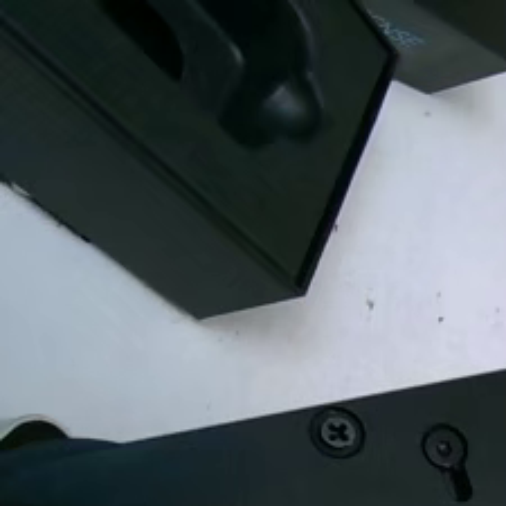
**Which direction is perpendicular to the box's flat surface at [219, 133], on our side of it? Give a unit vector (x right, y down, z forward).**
[0.60, -0.11, -0.79]

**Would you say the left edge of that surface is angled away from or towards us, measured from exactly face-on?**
towards

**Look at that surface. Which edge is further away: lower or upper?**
upper

